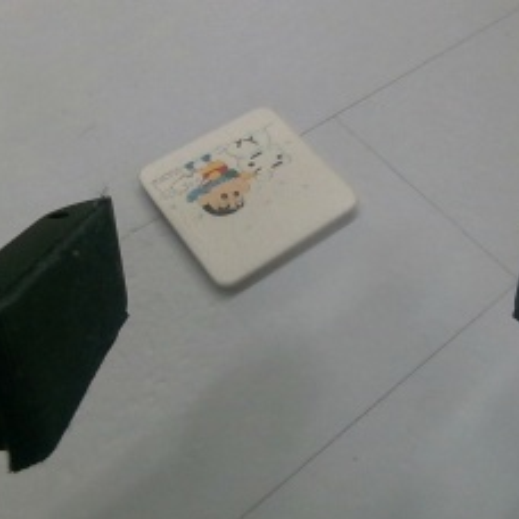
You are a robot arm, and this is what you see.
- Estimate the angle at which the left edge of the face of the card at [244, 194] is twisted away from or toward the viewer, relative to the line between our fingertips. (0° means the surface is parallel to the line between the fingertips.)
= 0°.
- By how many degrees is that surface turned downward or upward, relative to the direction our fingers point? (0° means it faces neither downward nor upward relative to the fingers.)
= 45° up.
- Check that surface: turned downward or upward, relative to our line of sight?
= Up.
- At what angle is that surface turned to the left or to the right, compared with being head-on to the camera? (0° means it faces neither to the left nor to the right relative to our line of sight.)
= 5° left.
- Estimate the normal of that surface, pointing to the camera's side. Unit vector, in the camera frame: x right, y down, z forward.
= x=-0.05, y=-0.49, z=-0.87
